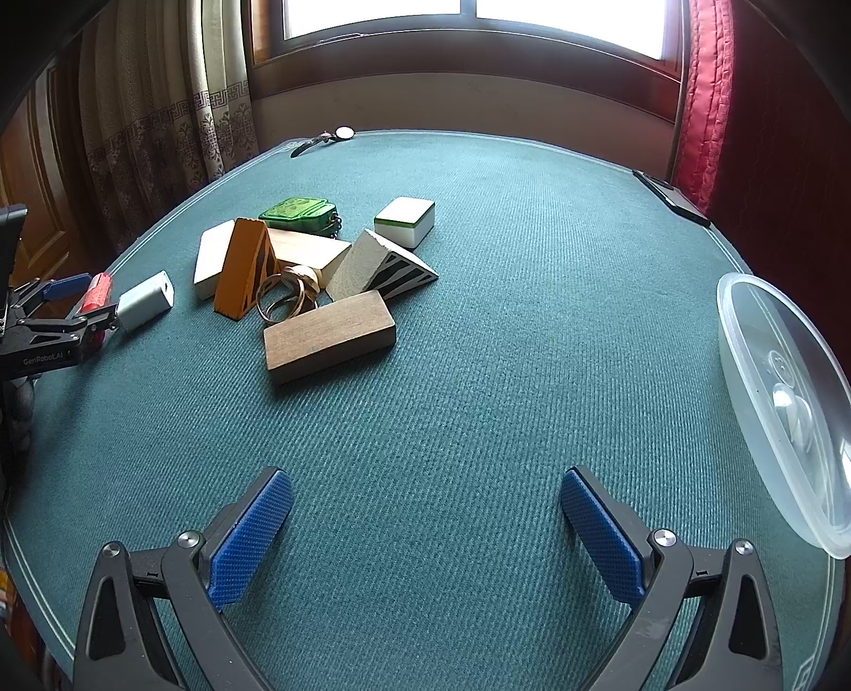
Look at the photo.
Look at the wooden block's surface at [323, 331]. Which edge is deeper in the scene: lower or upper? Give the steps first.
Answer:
Normal (right, down, forward): [-0.02, -0.64, -0.76]
Result: upper
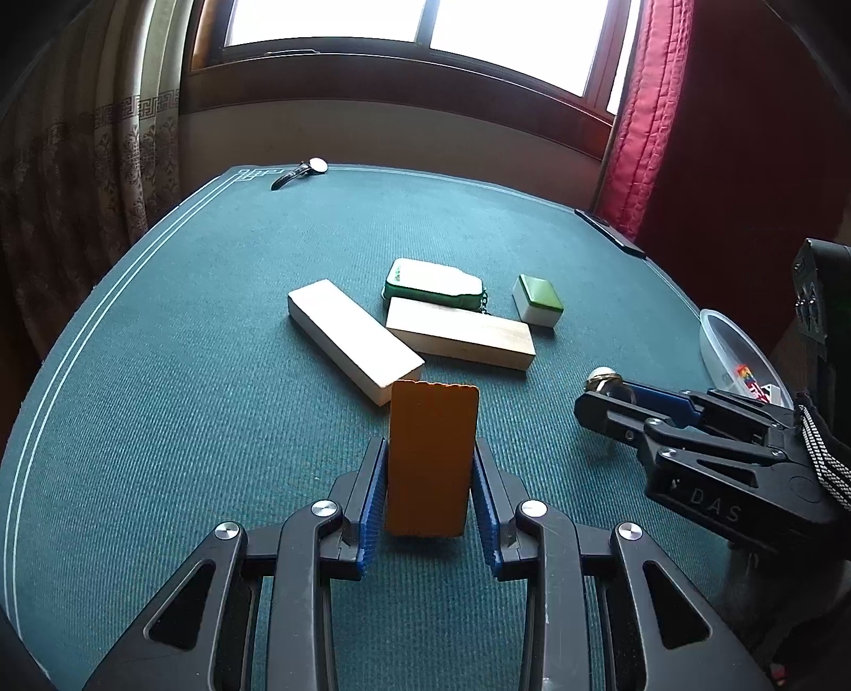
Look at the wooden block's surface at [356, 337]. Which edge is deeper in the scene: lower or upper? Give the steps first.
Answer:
Normal (right, down, forward): [0.18, -0.71, -0.68]
Result: upper
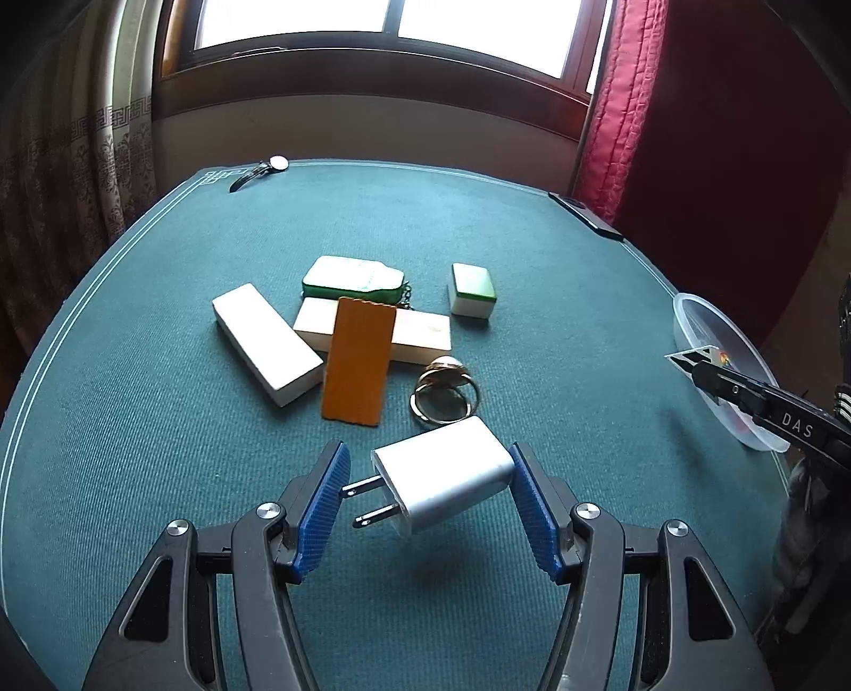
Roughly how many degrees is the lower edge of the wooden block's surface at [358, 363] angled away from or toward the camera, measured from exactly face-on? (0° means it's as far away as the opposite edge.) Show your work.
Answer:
Normal (right, down, forward): [0.11, 0.02, -0.99]
Result: away by 4 degrees
